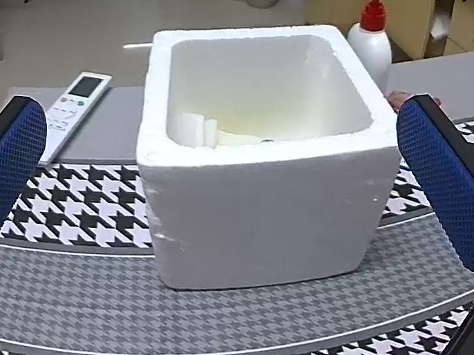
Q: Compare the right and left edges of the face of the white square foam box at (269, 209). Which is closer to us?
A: the left edge
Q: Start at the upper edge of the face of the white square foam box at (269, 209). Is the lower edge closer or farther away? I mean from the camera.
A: farther away
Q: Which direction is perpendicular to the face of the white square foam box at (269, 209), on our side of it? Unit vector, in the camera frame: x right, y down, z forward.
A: x=0.10, y=0.72, z=-0.69
